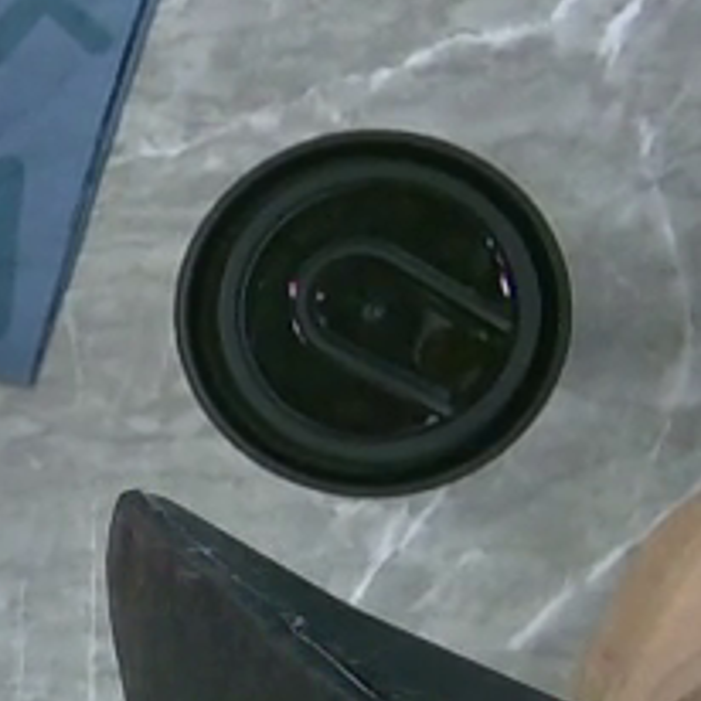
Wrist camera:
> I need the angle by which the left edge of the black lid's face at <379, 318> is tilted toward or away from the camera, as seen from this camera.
toward by 6°
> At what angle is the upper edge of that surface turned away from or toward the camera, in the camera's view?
away by 3°
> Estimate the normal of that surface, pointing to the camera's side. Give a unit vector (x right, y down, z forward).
[0.09, -0.03, -1.00]
